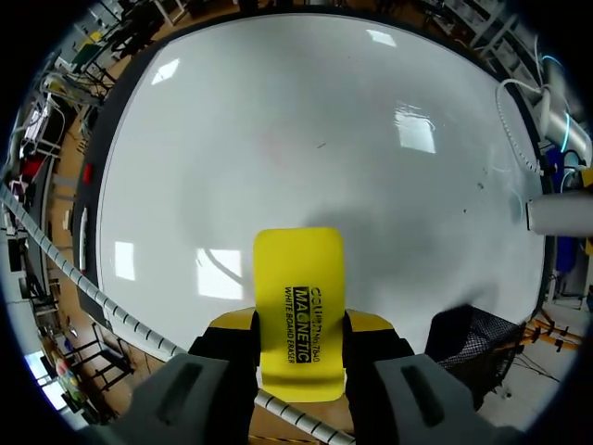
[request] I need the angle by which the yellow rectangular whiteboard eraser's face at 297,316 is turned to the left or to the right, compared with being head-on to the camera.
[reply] Left by 2°
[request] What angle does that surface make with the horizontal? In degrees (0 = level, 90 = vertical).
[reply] 8°
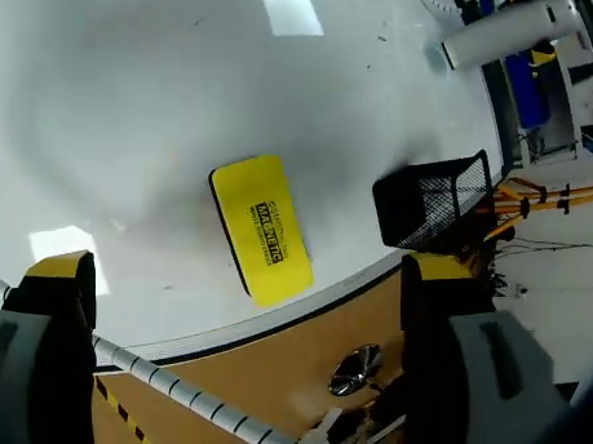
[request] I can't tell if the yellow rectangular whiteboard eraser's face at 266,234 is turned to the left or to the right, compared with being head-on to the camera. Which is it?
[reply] Right
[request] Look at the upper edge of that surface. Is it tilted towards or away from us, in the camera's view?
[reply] Towards
